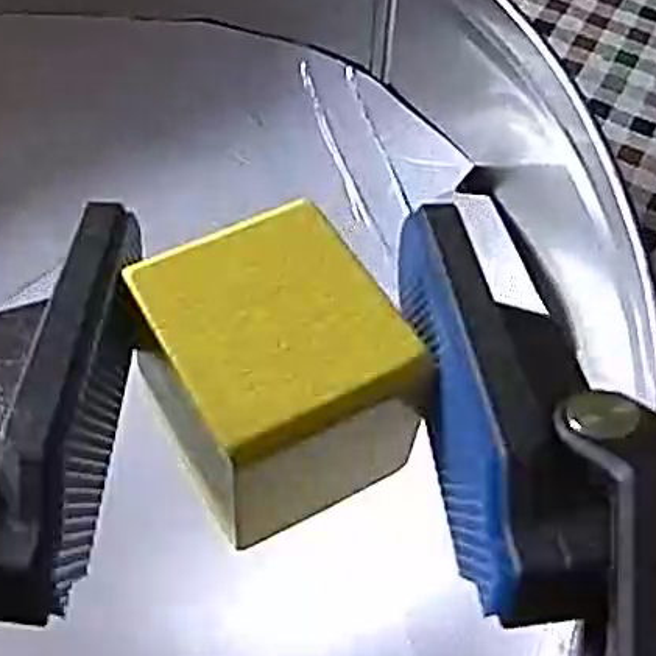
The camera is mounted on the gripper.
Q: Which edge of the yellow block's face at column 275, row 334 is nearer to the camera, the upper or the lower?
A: lower
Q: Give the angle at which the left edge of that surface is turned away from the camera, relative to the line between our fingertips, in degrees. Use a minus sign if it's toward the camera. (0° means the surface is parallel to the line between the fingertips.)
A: 2
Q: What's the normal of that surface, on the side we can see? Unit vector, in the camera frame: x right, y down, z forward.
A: x=0.03, y=-0.51, z=-0.86
